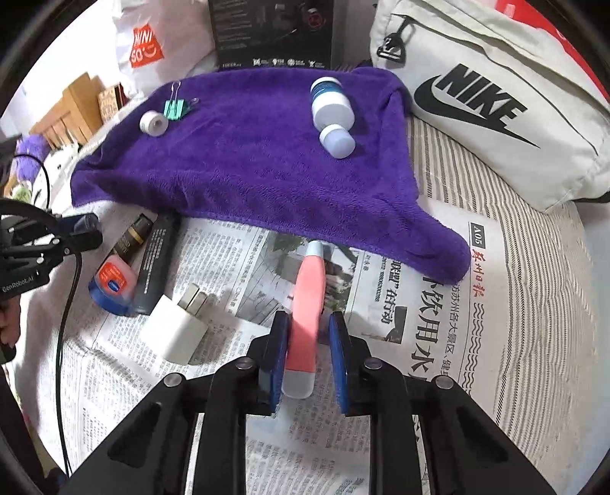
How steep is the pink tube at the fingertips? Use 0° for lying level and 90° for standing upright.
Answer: 7 degrees
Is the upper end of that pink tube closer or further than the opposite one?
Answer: further
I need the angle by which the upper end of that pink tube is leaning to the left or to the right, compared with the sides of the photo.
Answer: right by 7 degrees
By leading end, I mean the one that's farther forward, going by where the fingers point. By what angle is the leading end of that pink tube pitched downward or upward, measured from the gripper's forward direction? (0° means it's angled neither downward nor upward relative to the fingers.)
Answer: up by 41 degrees
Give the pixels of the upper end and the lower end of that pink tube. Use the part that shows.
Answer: x=314, y=240 and x=295, y=399
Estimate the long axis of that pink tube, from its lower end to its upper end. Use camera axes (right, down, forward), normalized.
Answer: [0.12, -0.80, 0.59]
